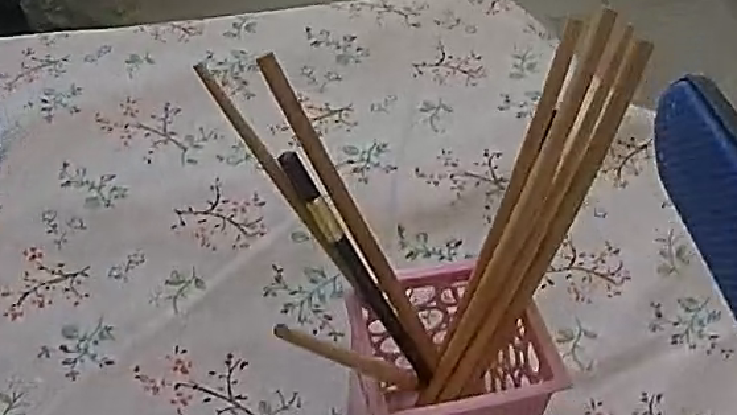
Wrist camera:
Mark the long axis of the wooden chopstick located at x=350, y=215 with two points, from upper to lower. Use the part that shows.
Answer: x=264, y=55 and x=441, y=372
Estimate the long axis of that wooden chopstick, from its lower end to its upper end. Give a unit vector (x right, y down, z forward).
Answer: (-0.44, -0.83, -0.34)
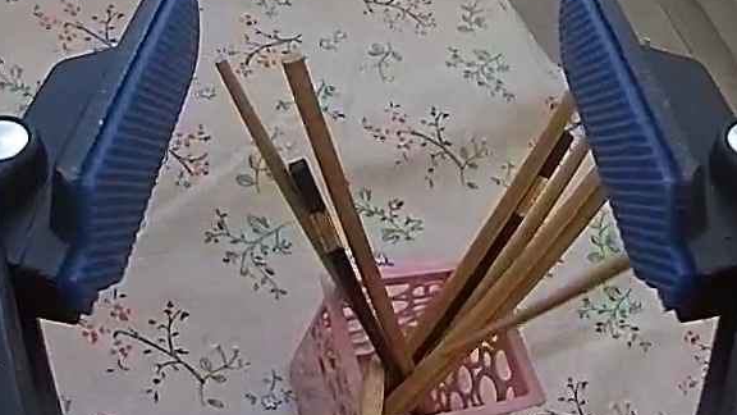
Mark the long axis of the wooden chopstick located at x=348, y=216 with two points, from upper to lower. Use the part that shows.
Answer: x=291, y=53 and x=409, y=375
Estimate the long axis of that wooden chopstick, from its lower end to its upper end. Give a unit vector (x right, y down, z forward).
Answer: (-0.26, -0.80, -0.55)
